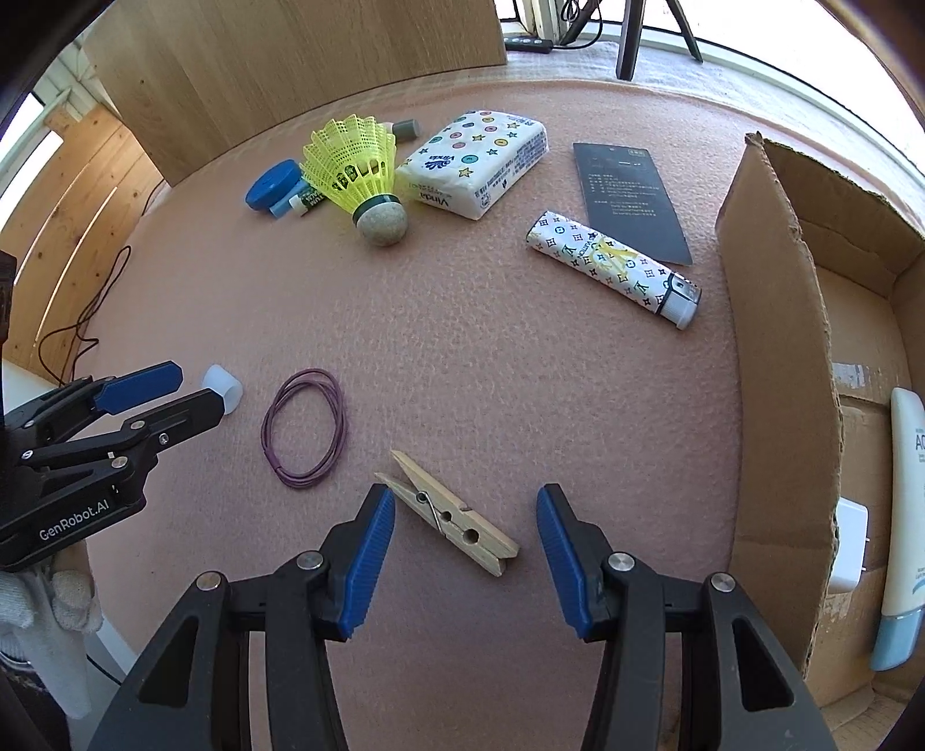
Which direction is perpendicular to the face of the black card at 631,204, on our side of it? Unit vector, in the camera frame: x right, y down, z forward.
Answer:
x=-0.24, y=-0.34, z=-0.91
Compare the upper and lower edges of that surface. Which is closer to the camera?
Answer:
Lower.
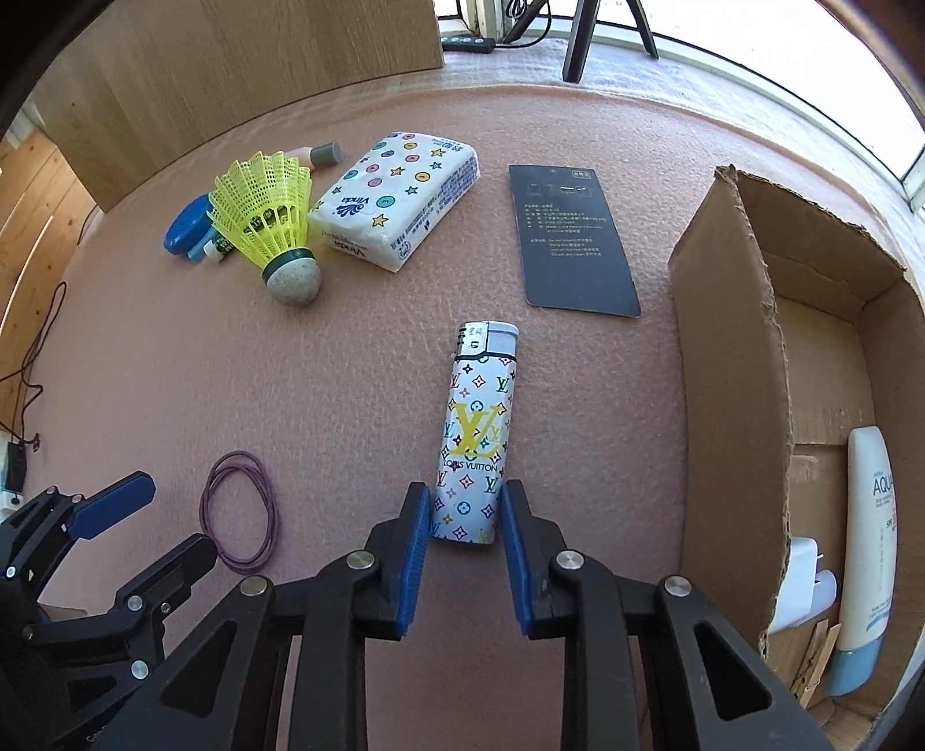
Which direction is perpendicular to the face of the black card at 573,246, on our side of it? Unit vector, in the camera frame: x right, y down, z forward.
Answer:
x=-0.13, y=-0.32, z=-0.94
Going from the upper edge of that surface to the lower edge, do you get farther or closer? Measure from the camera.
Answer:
Closer.
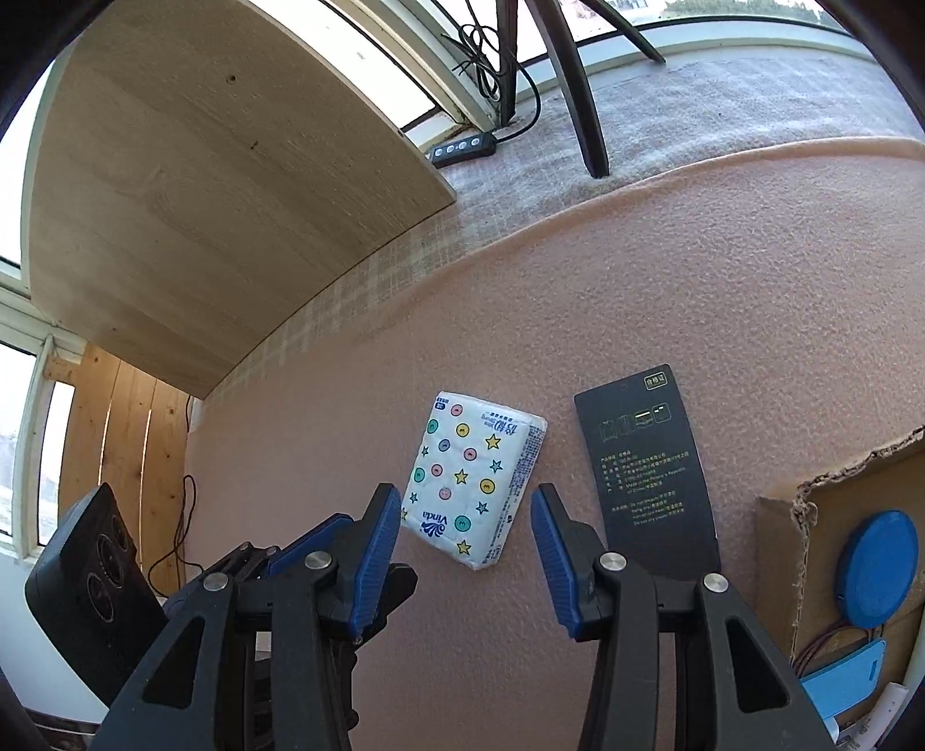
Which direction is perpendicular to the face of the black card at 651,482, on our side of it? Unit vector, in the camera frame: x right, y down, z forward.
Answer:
x=-0.55, y=-0.28, z=-0.78
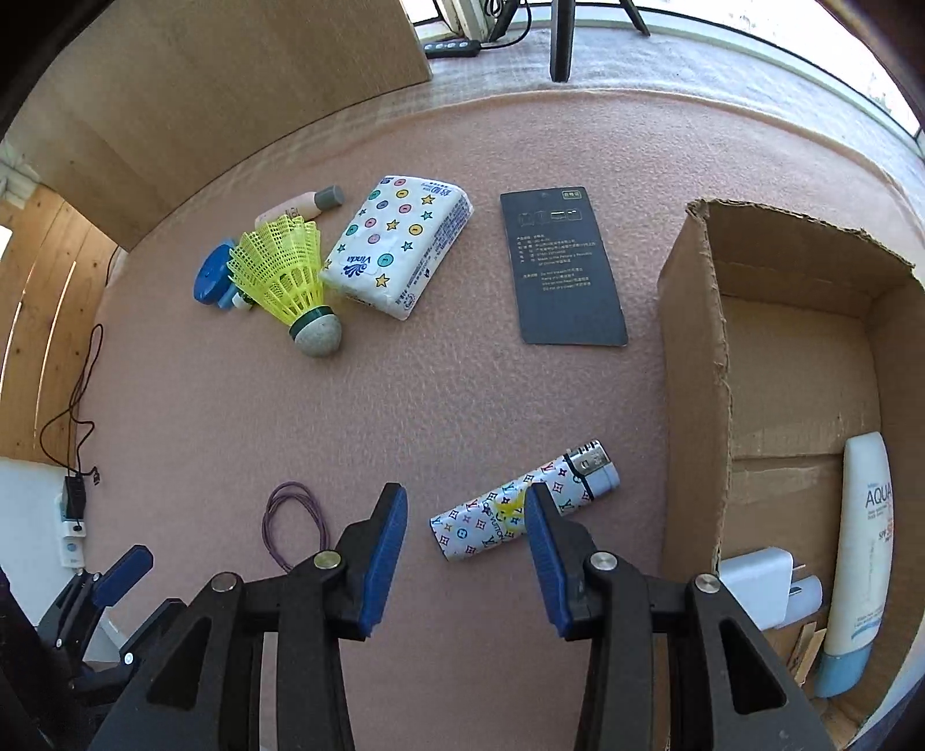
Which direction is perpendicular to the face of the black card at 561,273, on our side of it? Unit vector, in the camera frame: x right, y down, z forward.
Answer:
x=-0.26, y=-0.24, z=-0.93
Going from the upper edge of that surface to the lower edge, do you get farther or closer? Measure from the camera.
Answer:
Closer.
